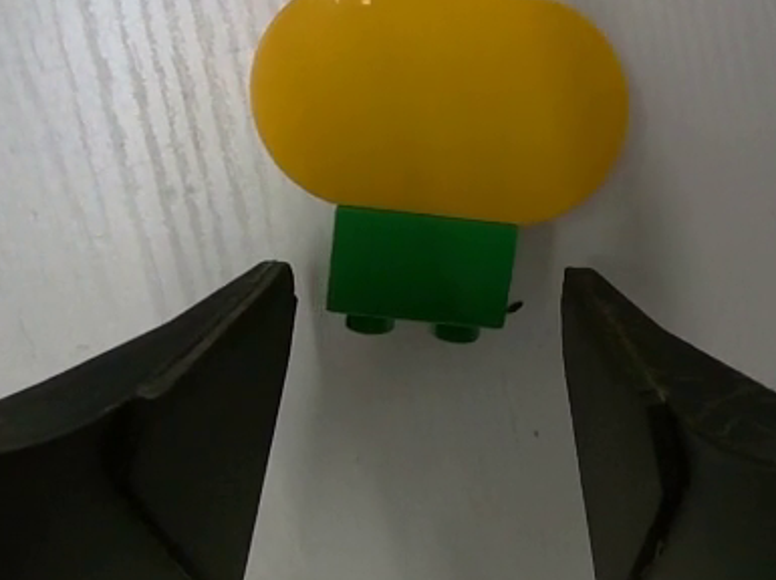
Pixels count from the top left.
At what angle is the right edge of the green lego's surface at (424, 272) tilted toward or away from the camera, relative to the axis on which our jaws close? Away by 2°
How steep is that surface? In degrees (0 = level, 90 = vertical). 3°
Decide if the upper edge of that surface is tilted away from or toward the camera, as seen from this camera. Toward
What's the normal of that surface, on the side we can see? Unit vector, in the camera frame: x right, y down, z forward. x=-0.05, y=0.33, z=-0.94
